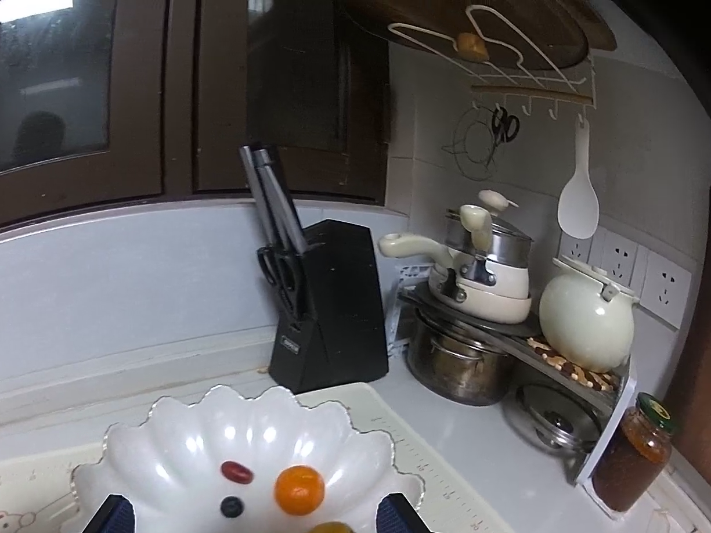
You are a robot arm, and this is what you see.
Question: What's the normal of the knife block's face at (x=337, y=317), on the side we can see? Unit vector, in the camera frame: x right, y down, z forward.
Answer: (0.62, 0.23, -0.75)

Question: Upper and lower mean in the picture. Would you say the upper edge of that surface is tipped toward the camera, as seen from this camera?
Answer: Yes

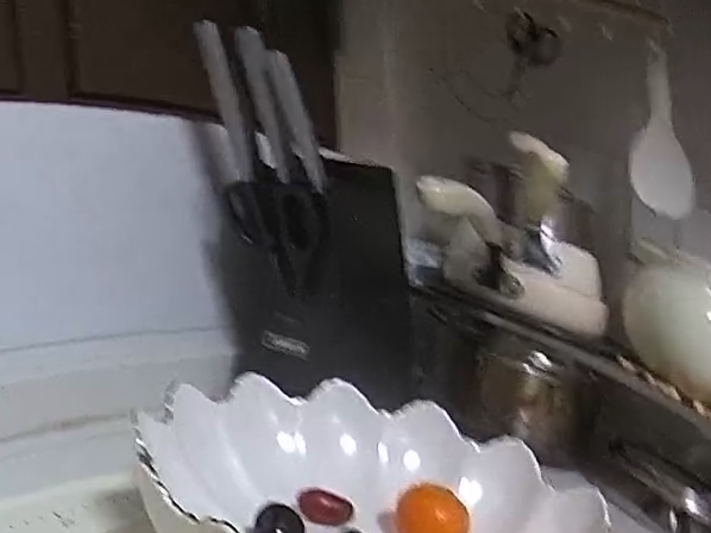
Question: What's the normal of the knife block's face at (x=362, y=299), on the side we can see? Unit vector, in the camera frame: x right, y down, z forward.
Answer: (0.82, 0.16, -0.54)

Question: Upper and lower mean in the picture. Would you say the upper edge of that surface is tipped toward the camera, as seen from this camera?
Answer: Yes

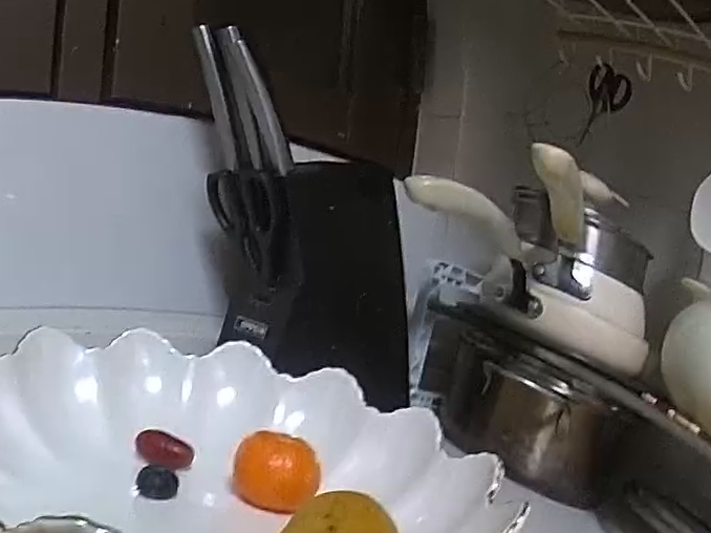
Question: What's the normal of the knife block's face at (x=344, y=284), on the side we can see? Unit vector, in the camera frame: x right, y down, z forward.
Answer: (0.63, 0.15, -0.76)

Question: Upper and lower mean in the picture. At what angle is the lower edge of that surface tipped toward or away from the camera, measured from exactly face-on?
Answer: Away from the camera by 12°

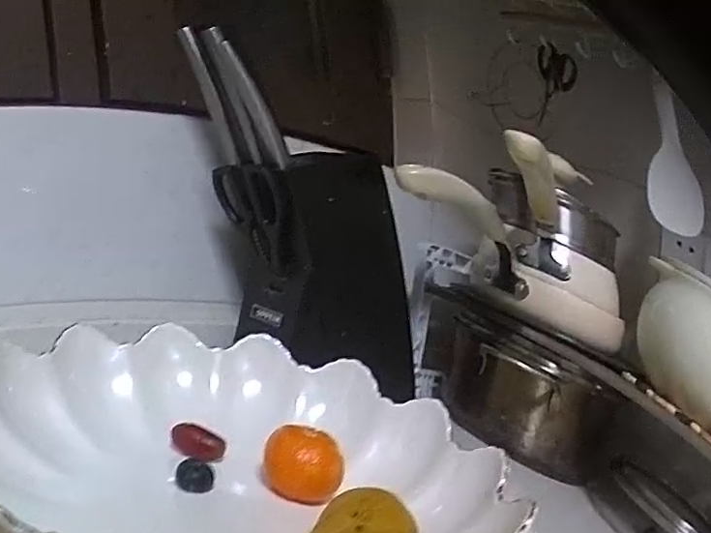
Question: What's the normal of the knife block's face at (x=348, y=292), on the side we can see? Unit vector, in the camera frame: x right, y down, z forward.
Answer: (0.64, 0.16, -0.76)

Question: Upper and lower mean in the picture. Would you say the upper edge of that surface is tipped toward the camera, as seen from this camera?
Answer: Yes

